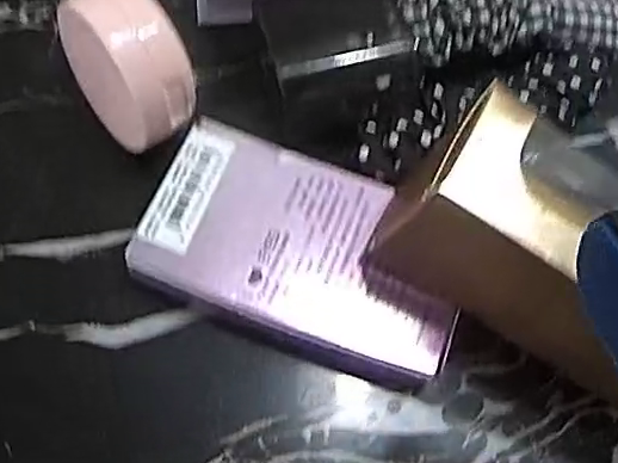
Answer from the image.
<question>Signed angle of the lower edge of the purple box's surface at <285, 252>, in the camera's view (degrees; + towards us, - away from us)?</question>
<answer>19</answer>
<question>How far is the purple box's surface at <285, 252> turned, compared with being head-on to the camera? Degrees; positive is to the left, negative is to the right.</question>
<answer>-3</answer>
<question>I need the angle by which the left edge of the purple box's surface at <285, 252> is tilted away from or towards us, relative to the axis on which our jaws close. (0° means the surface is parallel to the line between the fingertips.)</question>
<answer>Towards by 1°</answer>
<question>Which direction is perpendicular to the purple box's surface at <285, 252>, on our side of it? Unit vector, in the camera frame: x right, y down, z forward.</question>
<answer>x=0.08, y=-0.36, z=-0.93</answer>
